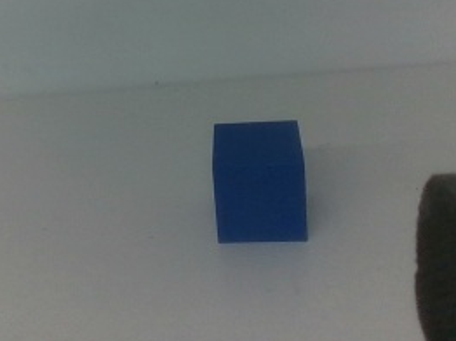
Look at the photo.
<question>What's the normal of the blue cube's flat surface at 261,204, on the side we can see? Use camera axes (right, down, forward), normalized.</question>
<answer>x=0.02, y=0.53, z=-0.85</answer>
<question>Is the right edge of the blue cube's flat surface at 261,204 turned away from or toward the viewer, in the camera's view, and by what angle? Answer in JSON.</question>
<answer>{"direction": "away", "degrees": 4}</answer>
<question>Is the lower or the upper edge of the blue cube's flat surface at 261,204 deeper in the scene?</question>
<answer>lower</answer>
